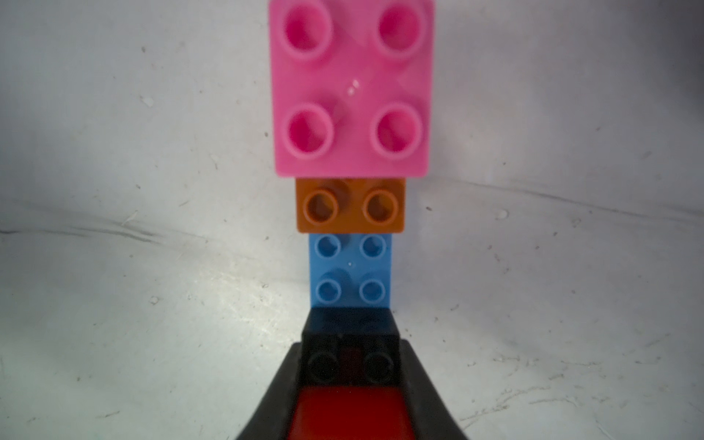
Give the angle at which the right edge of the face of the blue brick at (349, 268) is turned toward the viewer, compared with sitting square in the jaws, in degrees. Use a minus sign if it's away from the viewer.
-1
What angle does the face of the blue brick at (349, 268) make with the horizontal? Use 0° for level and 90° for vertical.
2°.
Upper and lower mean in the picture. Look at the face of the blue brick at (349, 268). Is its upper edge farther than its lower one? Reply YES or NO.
NO
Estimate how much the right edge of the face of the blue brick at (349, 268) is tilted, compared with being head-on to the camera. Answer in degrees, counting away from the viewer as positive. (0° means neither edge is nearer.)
1
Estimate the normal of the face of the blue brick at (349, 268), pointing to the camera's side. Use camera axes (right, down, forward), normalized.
x=0.03, y=0.22, z=-0.97
